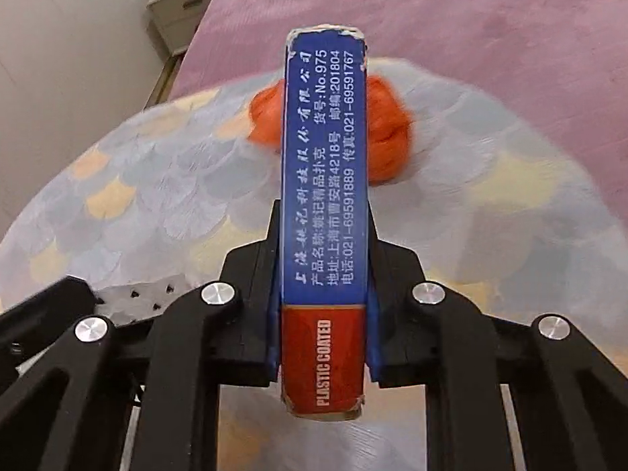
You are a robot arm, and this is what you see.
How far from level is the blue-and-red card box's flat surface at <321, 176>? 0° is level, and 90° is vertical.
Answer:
44 degrees.
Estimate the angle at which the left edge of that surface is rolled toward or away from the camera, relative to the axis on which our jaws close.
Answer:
4 degrees toward the camera.
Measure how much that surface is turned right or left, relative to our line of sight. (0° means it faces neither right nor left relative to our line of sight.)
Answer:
4 degrees right.
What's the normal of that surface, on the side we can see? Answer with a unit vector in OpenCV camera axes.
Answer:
[0.06, 0.08, -1.00]
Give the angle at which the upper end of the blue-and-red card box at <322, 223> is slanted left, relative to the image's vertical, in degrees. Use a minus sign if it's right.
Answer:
0
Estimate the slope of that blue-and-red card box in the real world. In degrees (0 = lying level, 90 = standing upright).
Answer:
38 degrees.
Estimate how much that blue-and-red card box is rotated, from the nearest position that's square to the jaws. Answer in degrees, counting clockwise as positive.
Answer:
0
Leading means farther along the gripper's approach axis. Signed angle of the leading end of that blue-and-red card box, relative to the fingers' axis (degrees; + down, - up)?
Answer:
-64
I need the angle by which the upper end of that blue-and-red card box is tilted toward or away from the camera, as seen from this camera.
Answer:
5 degrees toward the camera.
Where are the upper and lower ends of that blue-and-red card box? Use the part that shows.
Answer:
<322, 26> and <323, 418>
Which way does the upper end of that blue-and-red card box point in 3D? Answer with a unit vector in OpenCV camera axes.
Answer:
[0.00, -1.00, -0.09]
